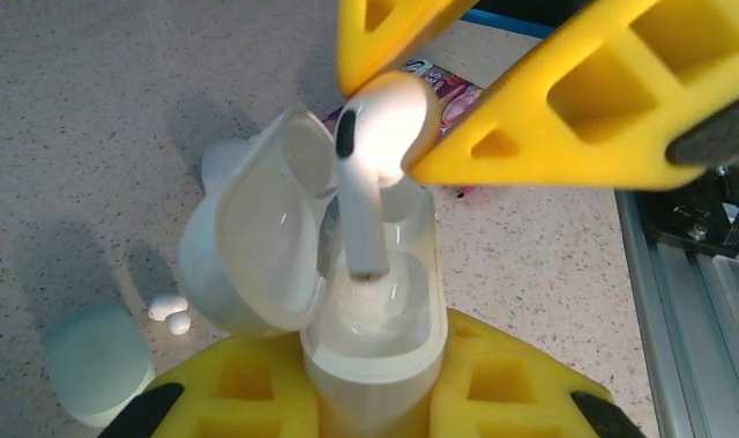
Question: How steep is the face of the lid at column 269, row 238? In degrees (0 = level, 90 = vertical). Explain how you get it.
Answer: Normal (right, down, forward): x=0.81, y=-0.48, z=-0.33
Up: x=0.11, y=-0.66, z=-0.74
Result: 49 degrees

